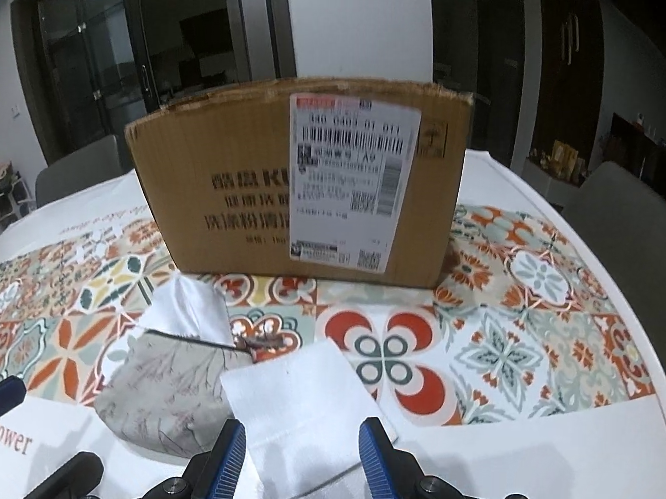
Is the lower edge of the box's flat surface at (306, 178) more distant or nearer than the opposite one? more distant
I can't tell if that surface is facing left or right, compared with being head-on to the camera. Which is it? left
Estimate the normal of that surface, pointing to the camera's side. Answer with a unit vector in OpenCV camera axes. (-0.12, 0.58, -0.80)
